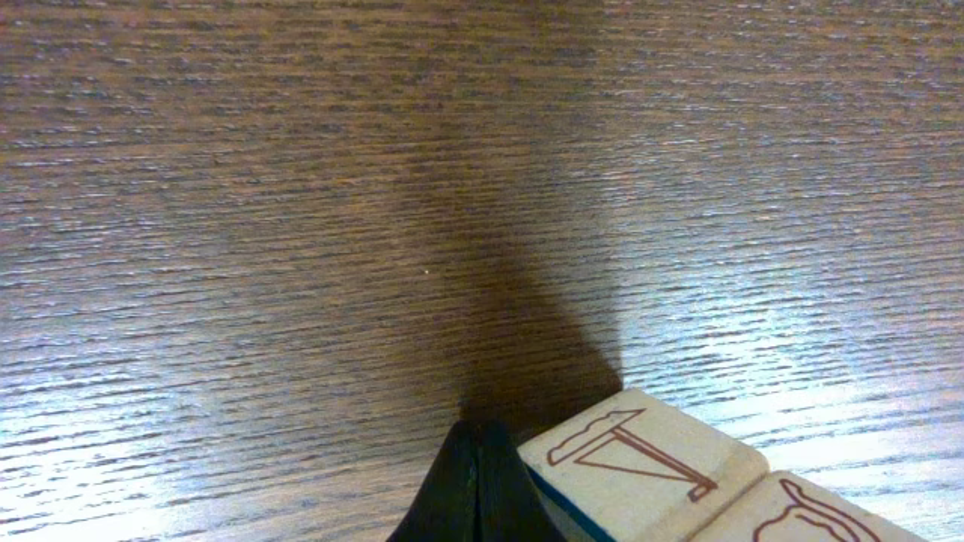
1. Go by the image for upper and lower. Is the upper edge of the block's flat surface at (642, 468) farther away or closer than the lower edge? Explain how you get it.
Normal (right, down, forward): [-0.12, -0.93, -0.36]
Result: Farther away
